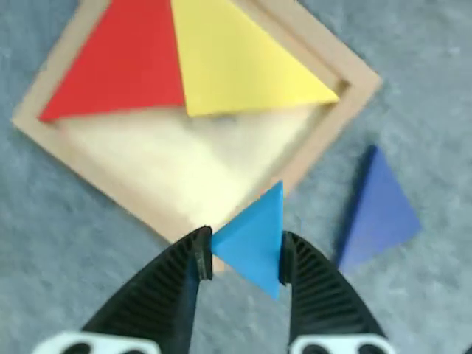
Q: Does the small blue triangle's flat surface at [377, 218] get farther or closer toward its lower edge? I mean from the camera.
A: Farther.
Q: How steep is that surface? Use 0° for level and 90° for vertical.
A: 0 degrees.
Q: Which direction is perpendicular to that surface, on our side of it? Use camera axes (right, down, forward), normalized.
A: [-0.04, 0.20, -0.98]
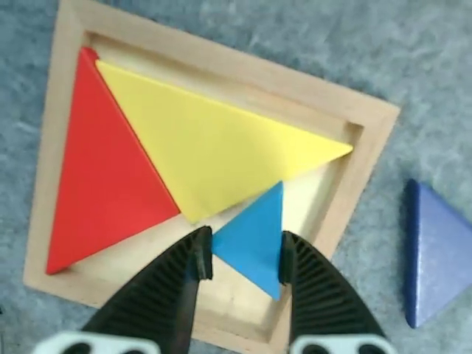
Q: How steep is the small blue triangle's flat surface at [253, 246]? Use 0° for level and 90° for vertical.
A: 18 degrees.
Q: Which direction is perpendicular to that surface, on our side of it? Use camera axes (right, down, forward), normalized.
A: [-0.20, 0.00, -0.98]
